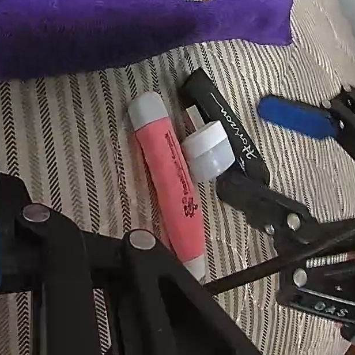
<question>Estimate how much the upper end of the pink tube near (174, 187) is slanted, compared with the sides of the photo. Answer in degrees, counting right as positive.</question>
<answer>-17</answer>
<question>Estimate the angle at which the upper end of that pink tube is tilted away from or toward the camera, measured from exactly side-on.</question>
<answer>Toward the camera by 7°.</answer>
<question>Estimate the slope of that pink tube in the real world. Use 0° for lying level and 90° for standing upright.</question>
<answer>0°.</answer>
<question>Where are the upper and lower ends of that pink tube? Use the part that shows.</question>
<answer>(140, 95) and (198, 280)</answer>
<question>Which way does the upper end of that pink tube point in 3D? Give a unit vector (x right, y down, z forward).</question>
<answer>[-0.37, -0.93, -0.09]</answer>
